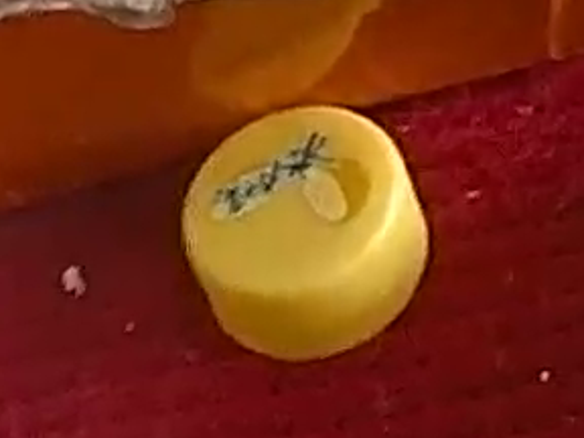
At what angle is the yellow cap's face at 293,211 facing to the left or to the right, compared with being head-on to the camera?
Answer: 18 deg left
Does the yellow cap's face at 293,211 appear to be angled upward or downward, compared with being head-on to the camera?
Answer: Up
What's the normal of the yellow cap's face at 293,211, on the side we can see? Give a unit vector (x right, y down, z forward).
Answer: (-0.25, -0.60, -0.76)
